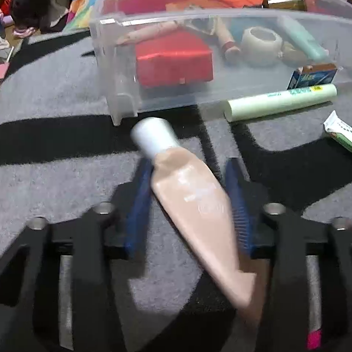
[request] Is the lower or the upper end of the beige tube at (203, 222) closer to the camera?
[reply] lower
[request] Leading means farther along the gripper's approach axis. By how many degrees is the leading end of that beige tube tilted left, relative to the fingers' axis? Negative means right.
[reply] 31
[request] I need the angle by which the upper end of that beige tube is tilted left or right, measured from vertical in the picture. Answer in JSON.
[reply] {"direction": "left", "degrees": 31}
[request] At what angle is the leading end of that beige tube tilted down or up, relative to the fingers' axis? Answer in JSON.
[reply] {"direction": "up", "degrees": 32}
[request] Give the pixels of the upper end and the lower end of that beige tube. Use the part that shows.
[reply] (146, 117) and (266, 319)
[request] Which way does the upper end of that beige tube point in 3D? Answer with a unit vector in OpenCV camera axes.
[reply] x=-0.43, y=-0.81, z=0.41
